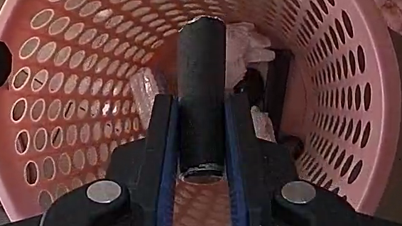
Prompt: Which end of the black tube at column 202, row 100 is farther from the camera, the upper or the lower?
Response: Upper

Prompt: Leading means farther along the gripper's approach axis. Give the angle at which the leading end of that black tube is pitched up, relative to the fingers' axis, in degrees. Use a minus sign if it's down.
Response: 29

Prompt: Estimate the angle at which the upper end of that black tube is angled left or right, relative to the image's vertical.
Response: 0°

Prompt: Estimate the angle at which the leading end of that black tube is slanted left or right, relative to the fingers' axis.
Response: 1° right

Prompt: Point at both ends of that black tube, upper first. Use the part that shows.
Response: column 203, row 16 and column 202, row 183

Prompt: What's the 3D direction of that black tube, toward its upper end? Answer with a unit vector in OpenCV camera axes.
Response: (0.01, -0.86, 0.51)

